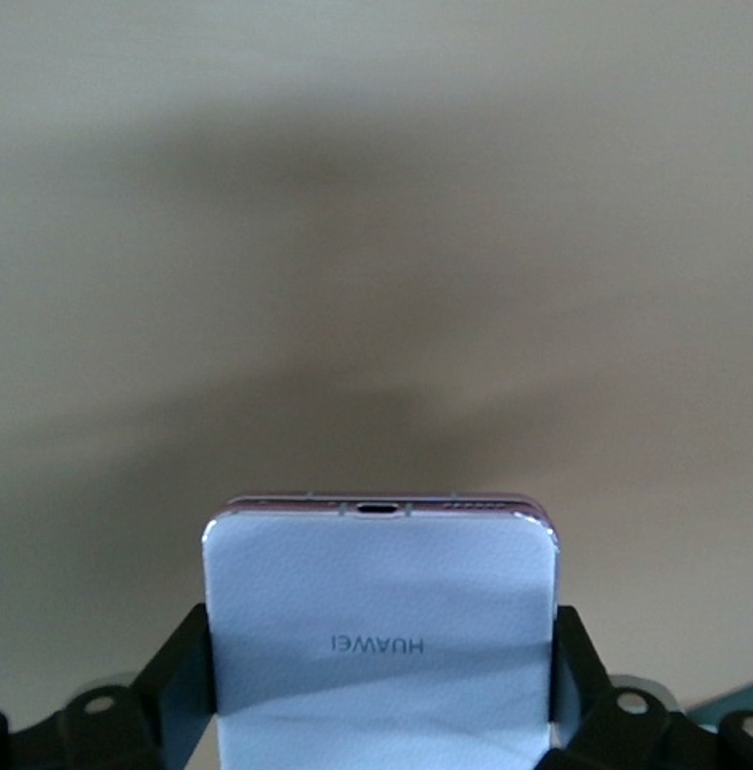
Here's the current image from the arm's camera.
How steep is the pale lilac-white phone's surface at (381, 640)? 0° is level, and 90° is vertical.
21°
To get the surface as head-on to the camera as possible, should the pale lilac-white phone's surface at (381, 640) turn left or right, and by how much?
turn it 6° right
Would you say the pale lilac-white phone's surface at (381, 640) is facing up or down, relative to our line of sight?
down
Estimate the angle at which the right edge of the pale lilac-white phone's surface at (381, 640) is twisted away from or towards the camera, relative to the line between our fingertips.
1° towards the camera
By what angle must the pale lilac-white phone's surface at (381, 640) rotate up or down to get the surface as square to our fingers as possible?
turn it 4° up
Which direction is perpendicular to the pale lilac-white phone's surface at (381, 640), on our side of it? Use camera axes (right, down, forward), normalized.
(-0.10, 0.15, -0.98)
